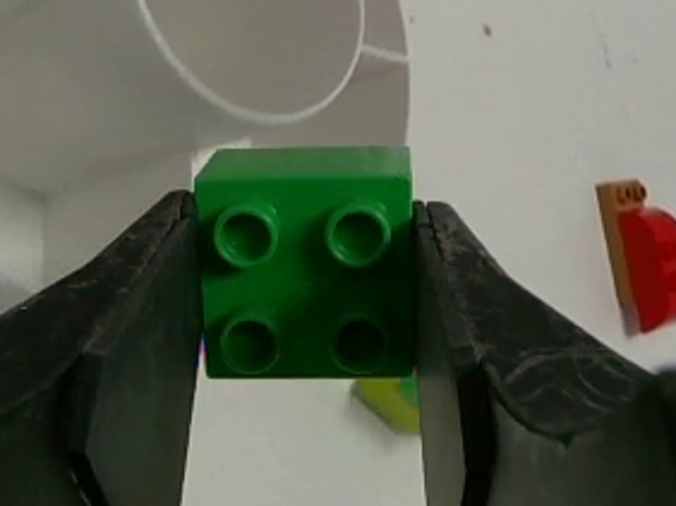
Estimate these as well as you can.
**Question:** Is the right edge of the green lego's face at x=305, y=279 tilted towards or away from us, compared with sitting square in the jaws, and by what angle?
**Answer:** 0 deg

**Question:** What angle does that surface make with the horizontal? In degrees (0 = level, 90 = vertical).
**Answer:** 48 deg

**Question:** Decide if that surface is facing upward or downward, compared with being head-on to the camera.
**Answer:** down

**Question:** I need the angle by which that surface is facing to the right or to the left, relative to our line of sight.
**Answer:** 3 deg left

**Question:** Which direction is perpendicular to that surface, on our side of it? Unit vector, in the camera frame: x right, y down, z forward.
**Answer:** (-0.01, 0.23, -0.97)

